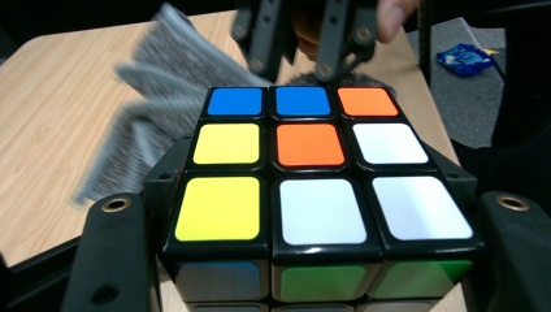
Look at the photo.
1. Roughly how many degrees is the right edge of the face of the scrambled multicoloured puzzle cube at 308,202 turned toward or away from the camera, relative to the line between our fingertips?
0 deg
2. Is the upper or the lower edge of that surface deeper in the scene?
Upper
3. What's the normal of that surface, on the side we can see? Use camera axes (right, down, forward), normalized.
(0.00, -0.70, -0.71)
